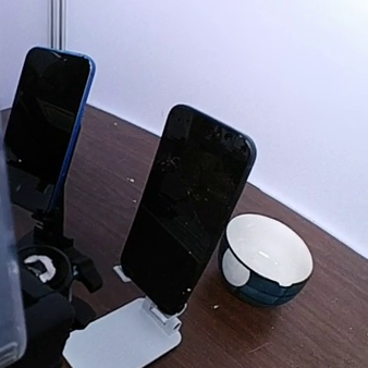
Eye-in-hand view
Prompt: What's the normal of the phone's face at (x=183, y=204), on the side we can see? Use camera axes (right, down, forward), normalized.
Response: [-0.58, 0.08, -0.81]

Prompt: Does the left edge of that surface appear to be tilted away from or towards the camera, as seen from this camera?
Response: away from the camera

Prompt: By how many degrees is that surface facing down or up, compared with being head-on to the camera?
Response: down by 8°

